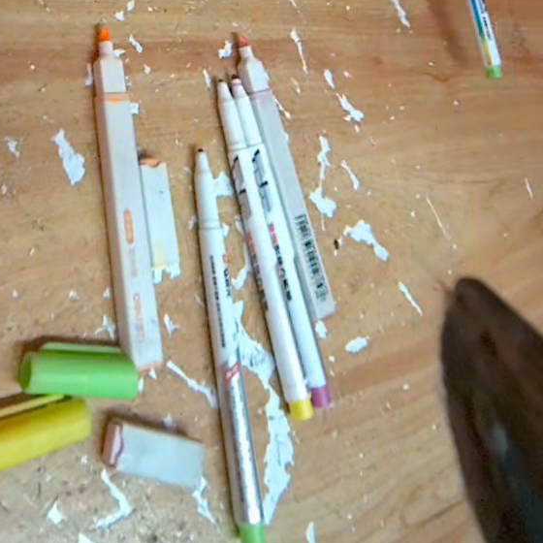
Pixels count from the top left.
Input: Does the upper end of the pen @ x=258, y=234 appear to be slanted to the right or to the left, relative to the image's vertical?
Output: To the left.
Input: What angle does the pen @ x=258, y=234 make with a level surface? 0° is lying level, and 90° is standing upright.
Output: 0°.
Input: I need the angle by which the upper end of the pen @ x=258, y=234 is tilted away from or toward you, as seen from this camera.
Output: Toward me by 6°.
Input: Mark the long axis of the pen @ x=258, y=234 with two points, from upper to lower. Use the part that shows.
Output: x=222, y=80 and x=301, y=420
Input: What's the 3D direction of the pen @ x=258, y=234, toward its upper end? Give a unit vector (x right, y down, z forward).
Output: x=-0.21, y=-0.97, z=-0.15
